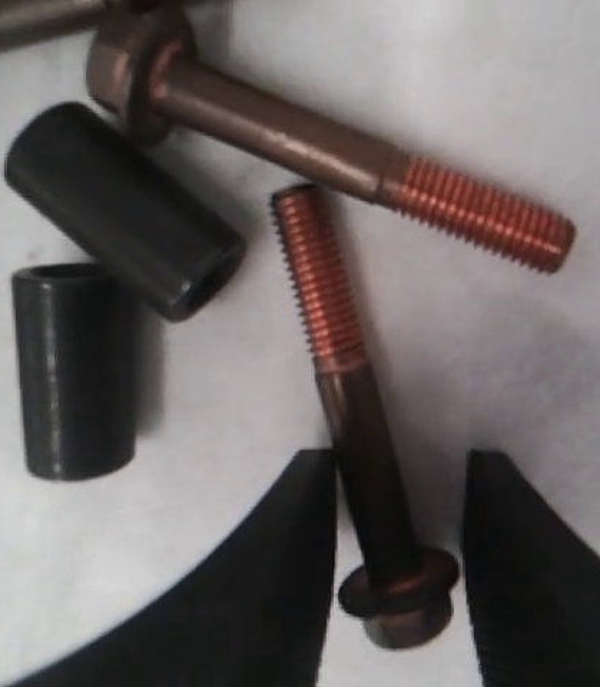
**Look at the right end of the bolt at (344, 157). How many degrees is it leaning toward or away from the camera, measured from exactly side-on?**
12° toward the camera.

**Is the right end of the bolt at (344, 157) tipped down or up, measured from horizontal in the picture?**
Down.

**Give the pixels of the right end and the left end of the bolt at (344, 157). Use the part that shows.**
(569, 250) and (92, 50)

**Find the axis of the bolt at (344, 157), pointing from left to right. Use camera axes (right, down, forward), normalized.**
x=0.91, y=0.39, z=-0.15

